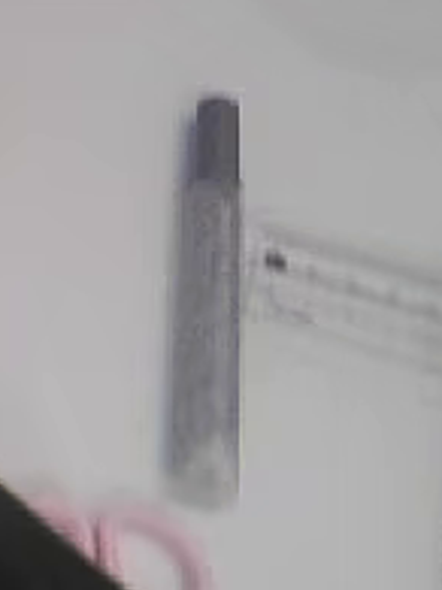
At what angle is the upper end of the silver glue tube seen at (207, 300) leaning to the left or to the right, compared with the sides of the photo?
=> right by 2 deg
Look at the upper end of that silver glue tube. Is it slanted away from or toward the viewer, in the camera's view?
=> away
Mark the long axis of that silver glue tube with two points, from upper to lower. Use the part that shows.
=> (216, 98) and (199, 506)
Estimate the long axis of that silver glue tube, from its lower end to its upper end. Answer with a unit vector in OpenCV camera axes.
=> x=0.04, y=-0.84, z=0.54
